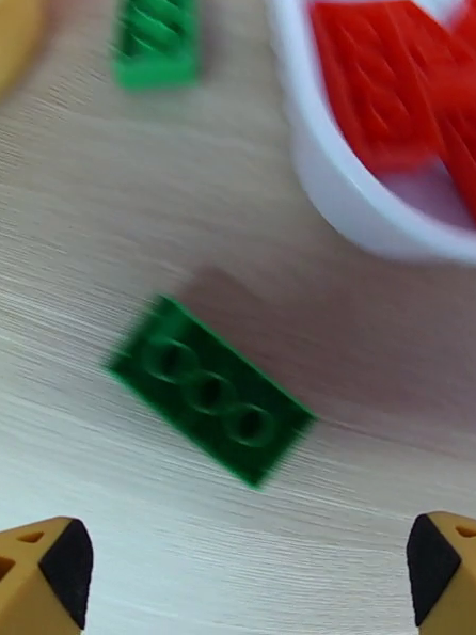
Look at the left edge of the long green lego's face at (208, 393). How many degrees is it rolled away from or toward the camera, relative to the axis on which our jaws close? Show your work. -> Normal (right, down, forward): (0.06, -0.06, -1.00)
Line between the fingertips: (1.00, -0.01, -0.01)
Result: 4° toward the camera
